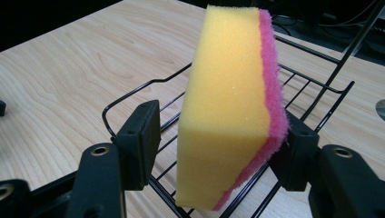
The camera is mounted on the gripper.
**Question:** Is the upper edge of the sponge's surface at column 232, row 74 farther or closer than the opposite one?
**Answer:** farther

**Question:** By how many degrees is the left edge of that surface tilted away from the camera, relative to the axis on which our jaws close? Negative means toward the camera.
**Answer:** 3

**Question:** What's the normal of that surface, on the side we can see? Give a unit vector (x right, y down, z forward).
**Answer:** [-0.04, -0.61, -0.79]

